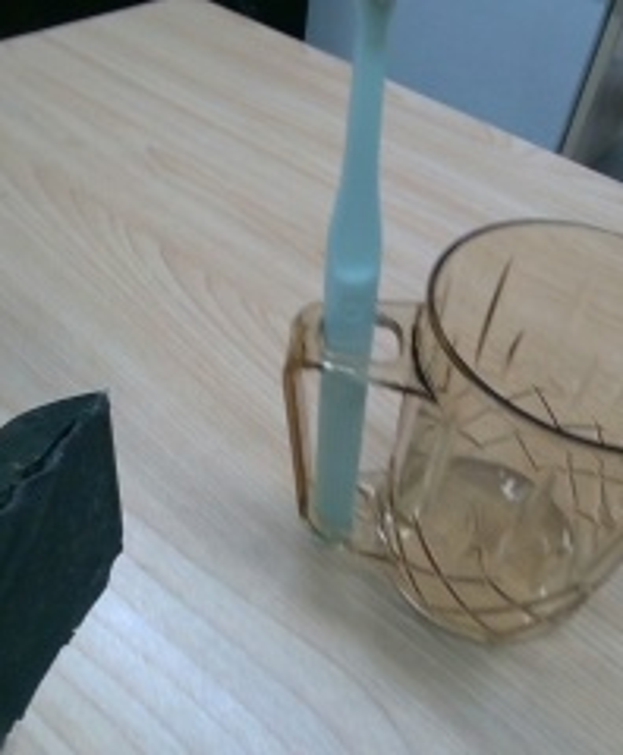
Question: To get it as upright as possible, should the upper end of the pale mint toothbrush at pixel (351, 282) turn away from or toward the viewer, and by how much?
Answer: Turn it toward the viewer by 9°

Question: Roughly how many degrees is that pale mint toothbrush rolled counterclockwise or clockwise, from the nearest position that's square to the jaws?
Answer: Clockwise by 4°

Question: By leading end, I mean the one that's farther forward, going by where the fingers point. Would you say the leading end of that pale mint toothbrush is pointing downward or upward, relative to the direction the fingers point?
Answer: Downward

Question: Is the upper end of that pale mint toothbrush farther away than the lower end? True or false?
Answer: False

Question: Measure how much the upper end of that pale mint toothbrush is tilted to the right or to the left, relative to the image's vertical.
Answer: To the right by 4°

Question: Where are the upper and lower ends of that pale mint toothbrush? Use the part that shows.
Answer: (373, 0) and (332, 538)

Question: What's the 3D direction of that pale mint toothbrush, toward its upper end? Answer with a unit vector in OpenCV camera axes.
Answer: x=0.03, y=-0.80, z=-0.60

